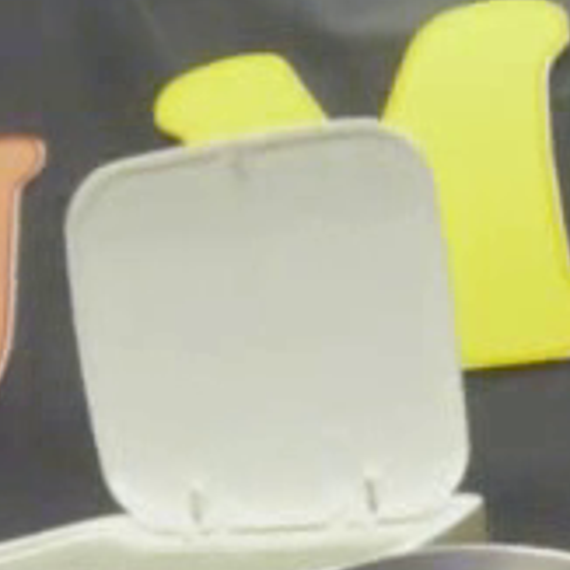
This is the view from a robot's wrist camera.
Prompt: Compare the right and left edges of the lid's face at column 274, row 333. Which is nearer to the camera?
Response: Right.

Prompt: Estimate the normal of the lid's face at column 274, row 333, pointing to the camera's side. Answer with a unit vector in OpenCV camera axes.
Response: x=-0.41, y=-0.01, z=-0.91

